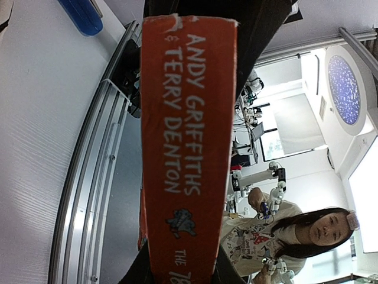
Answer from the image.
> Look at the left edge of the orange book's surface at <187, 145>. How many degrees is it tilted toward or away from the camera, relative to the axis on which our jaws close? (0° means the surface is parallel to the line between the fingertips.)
Away from the camera by 4°
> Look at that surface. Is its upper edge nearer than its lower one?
Yep
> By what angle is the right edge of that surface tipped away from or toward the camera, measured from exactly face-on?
Toward the camera by 4°
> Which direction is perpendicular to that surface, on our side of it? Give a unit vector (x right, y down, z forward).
[-0.06, 0.26, -0.96]
